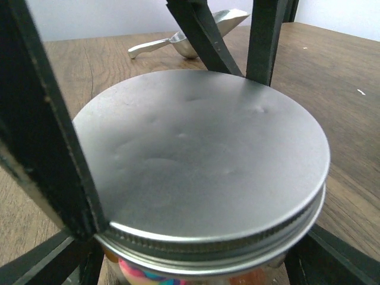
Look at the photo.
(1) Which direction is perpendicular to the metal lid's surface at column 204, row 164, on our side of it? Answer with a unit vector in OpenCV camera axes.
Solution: [-0.01, -0.73, -0.68]
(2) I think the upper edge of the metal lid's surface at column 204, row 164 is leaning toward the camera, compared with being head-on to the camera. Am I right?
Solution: no
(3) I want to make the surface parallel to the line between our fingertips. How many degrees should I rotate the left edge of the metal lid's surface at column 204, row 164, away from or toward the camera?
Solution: turn it toward the camera by 1°
